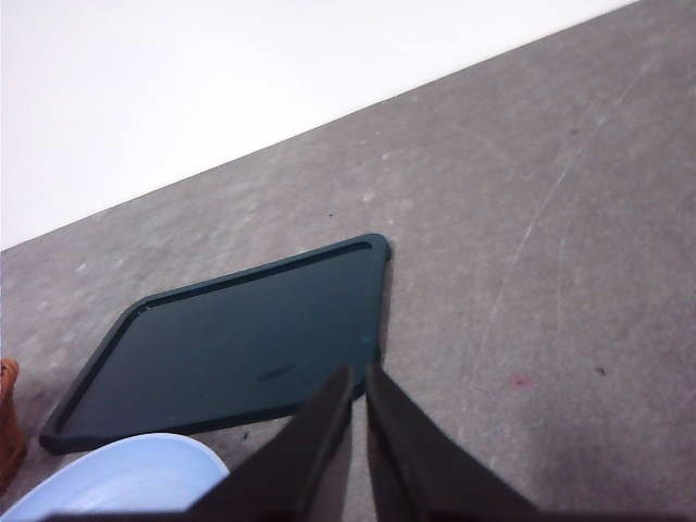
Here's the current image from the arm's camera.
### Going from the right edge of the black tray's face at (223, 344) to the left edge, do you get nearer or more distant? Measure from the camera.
More distant

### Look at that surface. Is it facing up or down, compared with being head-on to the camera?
Up

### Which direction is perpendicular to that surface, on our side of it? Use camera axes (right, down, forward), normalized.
[-0.40, -0.76, -0.51]

